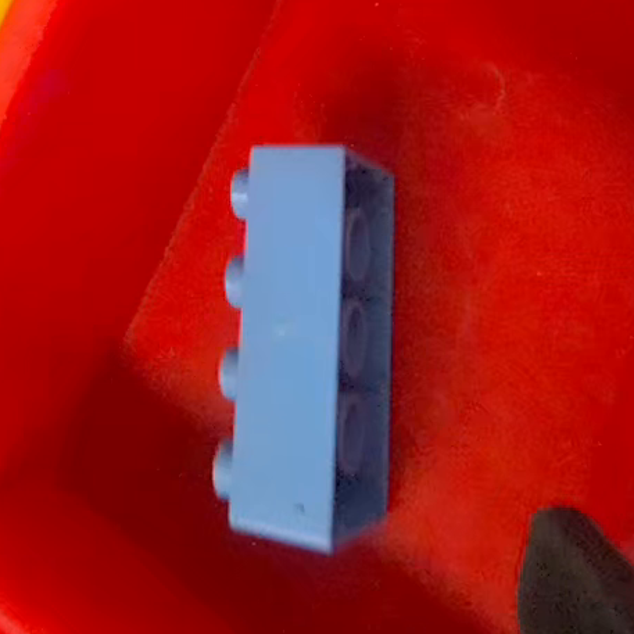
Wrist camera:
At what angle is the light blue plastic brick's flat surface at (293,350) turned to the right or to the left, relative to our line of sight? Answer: left by 21 degrees
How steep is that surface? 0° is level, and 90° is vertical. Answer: 5 degrees
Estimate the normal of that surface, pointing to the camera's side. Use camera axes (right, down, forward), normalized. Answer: [-0.34, -0.01, -0.94]
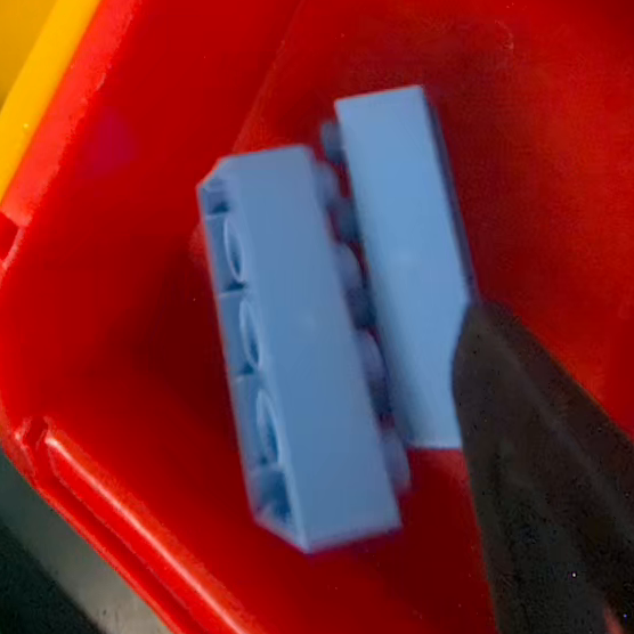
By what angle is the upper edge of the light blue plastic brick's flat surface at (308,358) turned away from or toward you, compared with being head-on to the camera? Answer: toward by 4 degrees
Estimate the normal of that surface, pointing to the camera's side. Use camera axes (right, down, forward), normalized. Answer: [-0.06, 0.04, -1.00]
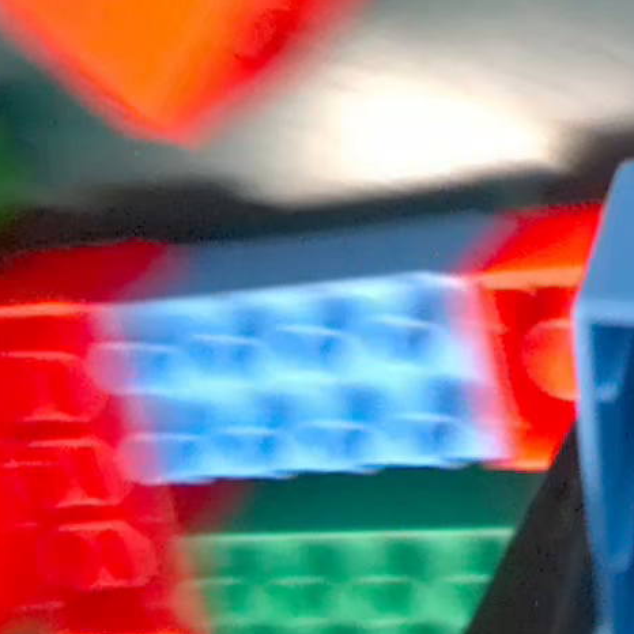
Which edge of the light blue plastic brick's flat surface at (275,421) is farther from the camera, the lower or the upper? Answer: lower
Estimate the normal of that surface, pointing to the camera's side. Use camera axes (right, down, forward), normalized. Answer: [-0.50, 0.46, -0.73]
